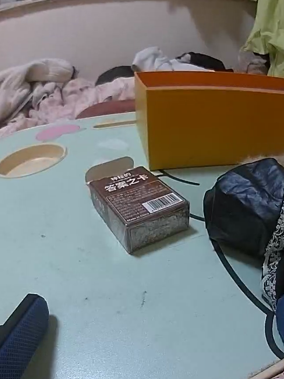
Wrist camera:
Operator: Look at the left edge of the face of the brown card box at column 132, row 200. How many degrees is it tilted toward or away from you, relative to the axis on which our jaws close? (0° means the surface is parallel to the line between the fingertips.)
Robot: 3° away from me
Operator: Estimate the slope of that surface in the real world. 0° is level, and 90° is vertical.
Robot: 4°
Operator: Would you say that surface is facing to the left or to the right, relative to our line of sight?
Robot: To the left
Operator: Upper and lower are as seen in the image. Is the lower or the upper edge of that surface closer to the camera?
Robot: The lower edge
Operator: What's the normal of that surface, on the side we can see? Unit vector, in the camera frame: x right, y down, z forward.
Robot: (-0.09, -0.82, -0.57)
